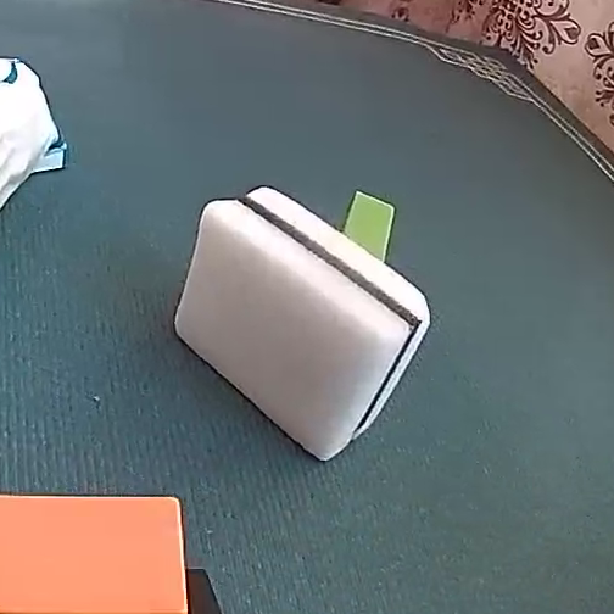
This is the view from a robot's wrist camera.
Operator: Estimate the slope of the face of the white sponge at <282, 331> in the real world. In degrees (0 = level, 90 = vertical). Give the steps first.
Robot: Normal (right, down, forward): (-0.55, 0.36, -0.75)
Up: (0.35, -0.74, -0.58)
Result: 89 degrees.
